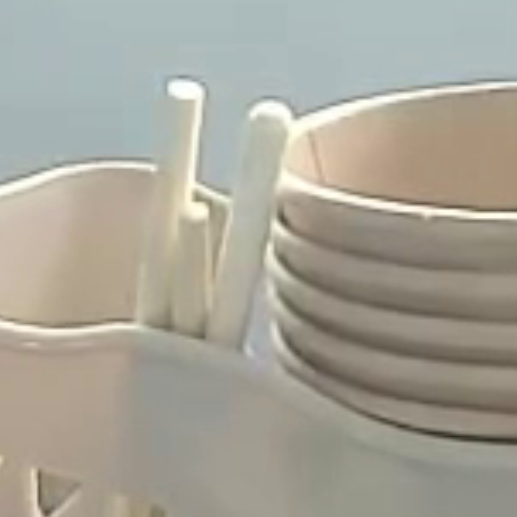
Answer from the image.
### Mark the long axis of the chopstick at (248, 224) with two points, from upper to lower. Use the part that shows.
(272, 100) and (224, 345)

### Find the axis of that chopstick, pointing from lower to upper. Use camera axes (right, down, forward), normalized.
[0.17, -0.81, -0.57]

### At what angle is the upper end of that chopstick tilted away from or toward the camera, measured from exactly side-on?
34 deg toward

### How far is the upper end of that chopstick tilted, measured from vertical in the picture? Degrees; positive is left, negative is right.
-11

